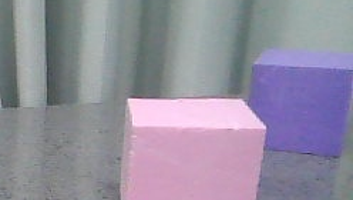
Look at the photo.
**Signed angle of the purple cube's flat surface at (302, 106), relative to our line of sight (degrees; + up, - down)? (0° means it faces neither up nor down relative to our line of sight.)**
-13

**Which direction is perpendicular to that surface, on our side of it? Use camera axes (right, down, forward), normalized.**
x=-0.24, y=0.21, z=-0.95

